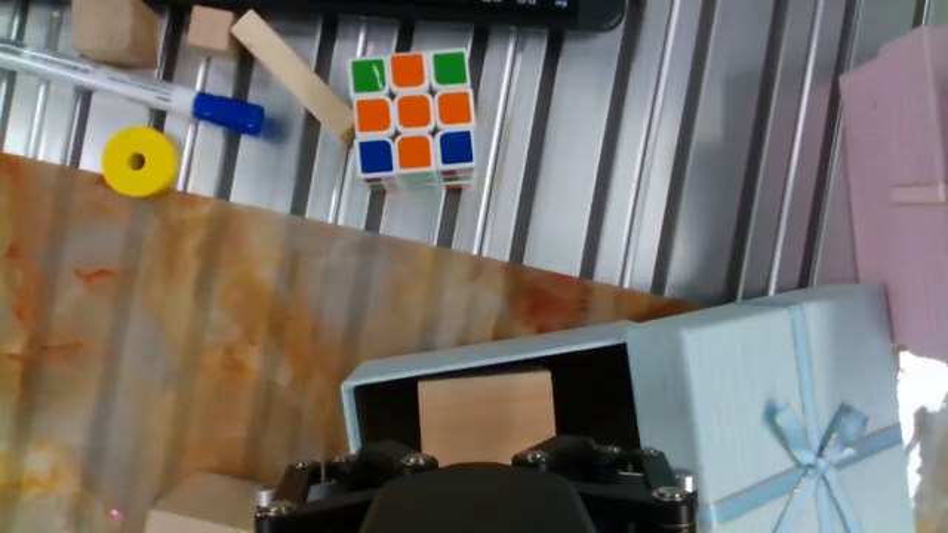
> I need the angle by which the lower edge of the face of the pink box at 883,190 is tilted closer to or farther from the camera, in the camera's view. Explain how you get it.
Normal (right, down, forward): [-1.00, 0.09, 0.02]
Result: Farther by 7°.
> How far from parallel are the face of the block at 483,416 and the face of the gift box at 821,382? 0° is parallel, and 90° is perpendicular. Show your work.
Normal (right, down, forward): [0.03, 0.01, -1.00]
Other normal: [0.48, -0.08, -0.87]
Result: 27°.
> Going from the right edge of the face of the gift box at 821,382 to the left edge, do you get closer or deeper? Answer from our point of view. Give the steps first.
Normal (right, down, forward): [0.48, -0.08, -0.87]
Result: Closer.
